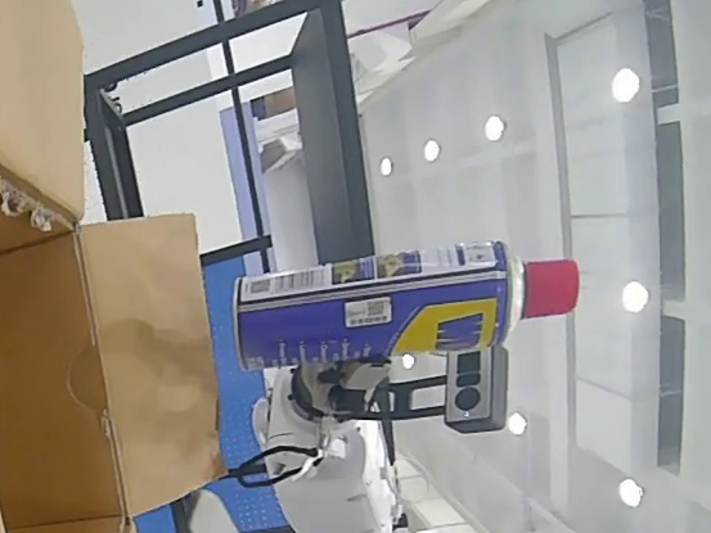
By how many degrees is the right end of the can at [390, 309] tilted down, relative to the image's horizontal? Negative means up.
-8
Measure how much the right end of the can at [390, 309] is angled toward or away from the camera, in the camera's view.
away by 4 degrees
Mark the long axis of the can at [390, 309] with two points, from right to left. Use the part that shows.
[578, 282] and [234, 332]
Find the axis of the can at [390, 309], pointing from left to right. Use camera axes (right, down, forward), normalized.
x=0.99, y=-0.12, z=0.03
